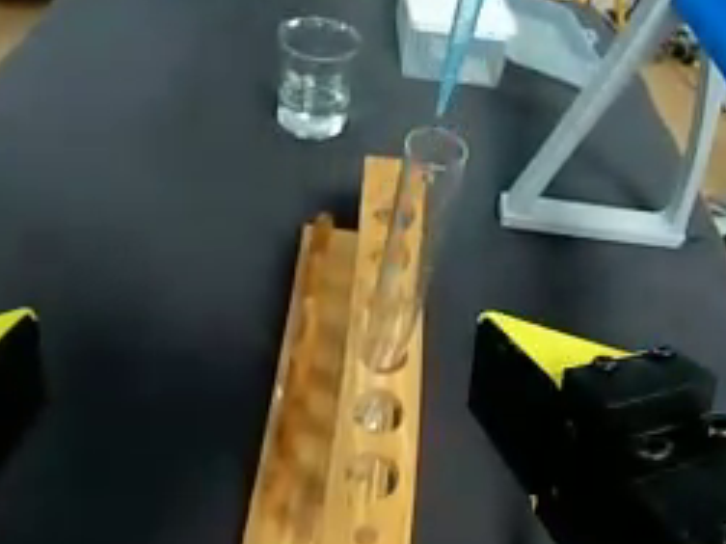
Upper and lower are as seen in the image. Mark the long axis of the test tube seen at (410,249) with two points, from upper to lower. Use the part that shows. (439,126) and (375,371)
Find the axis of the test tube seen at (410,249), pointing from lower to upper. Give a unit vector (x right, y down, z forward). (0.11, -0.61, -0.78)
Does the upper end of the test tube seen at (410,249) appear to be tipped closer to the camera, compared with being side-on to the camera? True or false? True.
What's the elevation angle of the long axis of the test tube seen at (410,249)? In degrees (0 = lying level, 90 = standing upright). 88°.
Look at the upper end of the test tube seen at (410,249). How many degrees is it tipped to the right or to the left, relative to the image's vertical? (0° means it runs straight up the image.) Right by 15°.
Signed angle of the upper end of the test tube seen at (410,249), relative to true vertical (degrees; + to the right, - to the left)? -2
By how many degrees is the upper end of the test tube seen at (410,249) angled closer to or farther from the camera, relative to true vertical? 0°.
